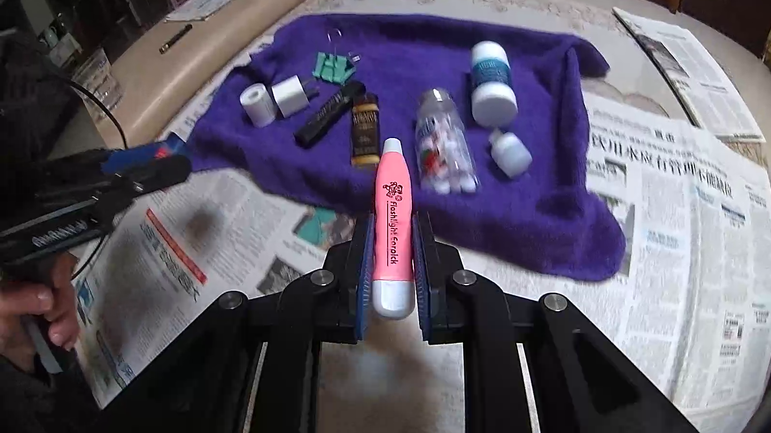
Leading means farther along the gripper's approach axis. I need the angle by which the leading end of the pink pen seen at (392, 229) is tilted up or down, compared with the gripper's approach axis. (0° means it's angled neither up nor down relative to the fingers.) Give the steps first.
Ends: upper (393, 138); lower (392, 319)
Axis, lower to upper (right, down, forward): x=0.01, y=-0.94, z=0.33
Fingers: x=0.02, y=-0.48, z=0.88
Result: Up by 42°.
